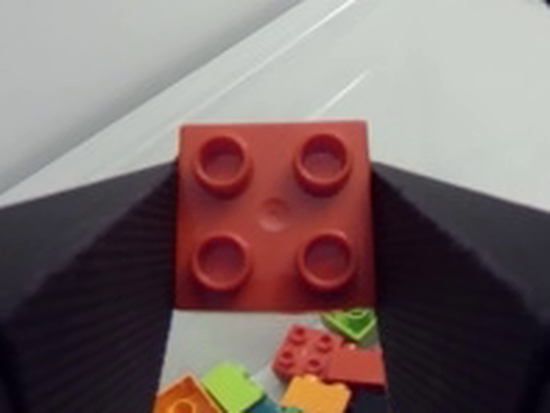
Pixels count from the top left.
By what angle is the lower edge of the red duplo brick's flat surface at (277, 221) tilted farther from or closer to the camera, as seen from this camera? Closer to the camera by 4°
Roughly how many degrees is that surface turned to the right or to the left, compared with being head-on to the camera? 0°
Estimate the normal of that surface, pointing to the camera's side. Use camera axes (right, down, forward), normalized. x=-0.01, y=-0.10, z=-1.00
